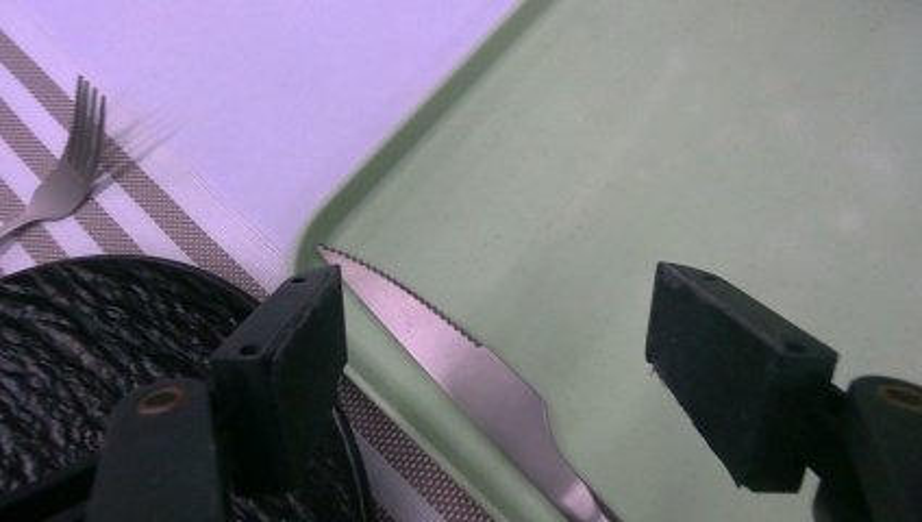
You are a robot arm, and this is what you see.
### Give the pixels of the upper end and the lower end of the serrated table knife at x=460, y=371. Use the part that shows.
x=329, y=237 and x=609, y=521

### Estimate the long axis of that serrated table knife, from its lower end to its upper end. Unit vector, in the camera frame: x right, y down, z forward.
x=-0.70, y=-0.65, z=0.28

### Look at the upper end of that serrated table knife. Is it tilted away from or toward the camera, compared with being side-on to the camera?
away from the camera

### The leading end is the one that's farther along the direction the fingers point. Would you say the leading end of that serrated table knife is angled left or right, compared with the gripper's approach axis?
left

